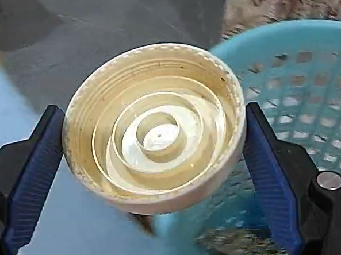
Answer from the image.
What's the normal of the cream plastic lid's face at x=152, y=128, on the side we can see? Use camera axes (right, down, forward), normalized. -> [-0.18, -0.40, -0.90]
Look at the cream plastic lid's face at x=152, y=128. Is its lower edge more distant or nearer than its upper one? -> Nearer
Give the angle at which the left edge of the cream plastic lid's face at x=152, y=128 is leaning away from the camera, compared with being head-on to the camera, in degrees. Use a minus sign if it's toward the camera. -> 14
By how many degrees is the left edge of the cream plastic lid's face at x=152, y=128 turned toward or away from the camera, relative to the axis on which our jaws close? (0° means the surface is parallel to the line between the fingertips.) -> 14 degrees away from the camera
